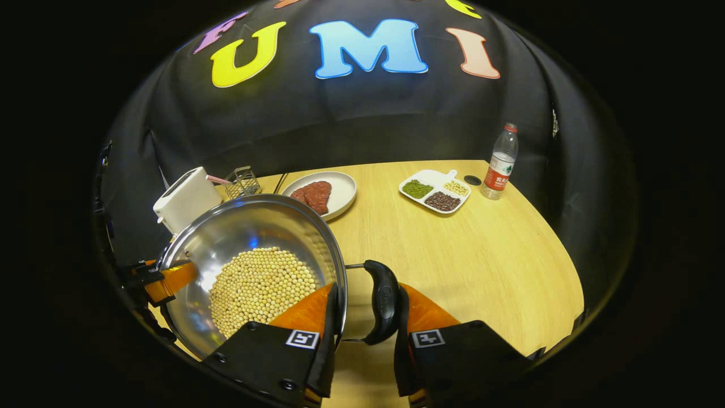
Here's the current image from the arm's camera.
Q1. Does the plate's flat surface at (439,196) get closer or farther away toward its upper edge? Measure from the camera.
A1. Farther away.

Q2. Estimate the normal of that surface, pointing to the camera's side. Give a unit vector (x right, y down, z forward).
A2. x=-0.13, y=-0.74, z=-0.66

